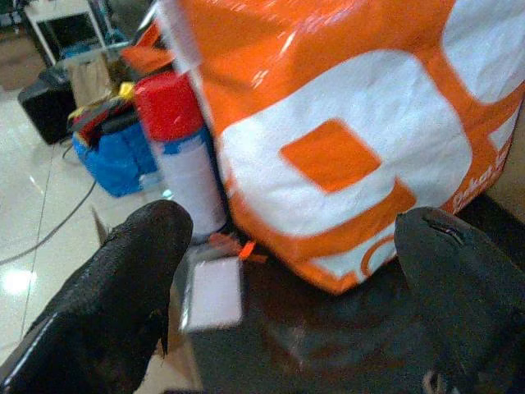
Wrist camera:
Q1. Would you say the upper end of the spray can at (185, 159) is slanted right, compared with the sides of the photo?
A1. No.

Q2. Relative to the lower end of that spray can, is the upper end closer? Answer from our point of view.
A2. Yes.

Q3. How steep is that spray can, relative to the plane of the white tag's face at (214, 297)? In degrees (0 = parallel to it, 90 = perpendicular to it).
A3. 86 degrees.

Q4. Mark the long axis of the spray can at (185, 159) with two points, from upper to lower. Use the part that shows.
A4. (154, 75) and (213, 235)

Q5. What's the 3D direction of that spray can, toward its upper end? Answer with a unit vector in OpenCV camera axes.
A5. [-0.17, -0.78, -0.60]

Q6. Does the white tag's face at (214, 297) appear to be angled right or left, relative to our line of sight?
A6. Left.

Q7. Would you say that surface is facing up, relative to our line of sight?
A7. Yes.

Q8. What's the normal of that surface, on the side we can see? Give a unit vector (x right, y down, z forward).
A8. [-0.14, -0.75, -0.64]

